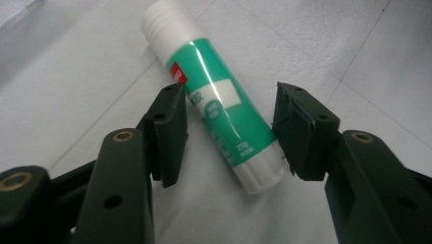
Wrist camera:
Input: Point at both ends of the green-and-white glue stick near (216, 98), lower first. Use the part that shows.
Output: (272, 185) and (155, 3)
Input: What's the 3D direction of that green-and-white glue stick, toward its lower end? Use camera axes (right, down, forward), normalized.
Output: (0.53, 0.84, -0.12)
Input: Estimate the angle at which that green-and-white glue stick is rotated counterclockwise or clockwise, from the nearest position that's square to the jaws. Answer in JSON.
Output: {"direction": "CCW", "degrees": 35}
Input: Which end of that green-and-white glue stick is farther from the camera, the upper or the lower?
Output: The upper end.
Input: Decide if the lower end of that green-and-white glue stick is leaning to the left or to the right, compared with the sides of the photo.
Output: Right.
